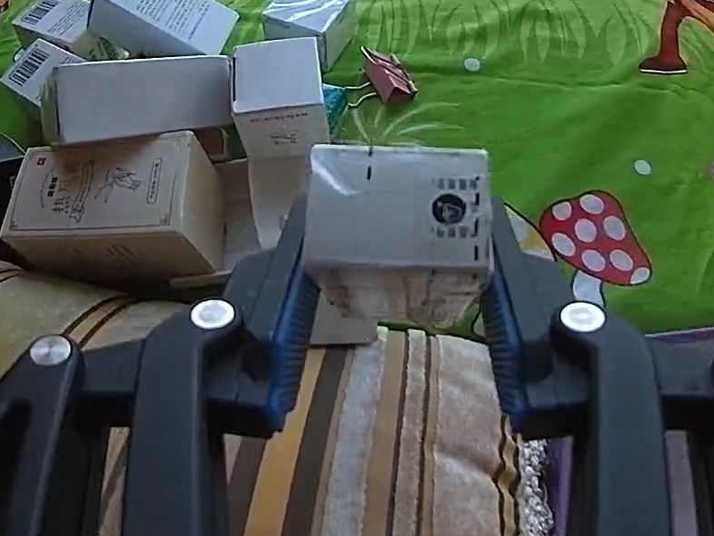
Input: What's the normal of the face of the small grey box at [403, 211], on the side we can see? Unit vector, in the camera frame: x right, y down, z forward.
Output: [-0.16, -0.19, -0.97]
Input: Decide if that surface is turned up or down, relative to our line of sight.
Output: Up
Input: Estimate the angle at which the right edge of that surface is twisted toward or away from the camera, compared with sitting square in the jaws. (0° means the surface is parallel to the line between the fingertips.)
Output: 5° toward
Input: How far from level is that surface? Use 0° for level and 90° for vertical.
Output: 15°
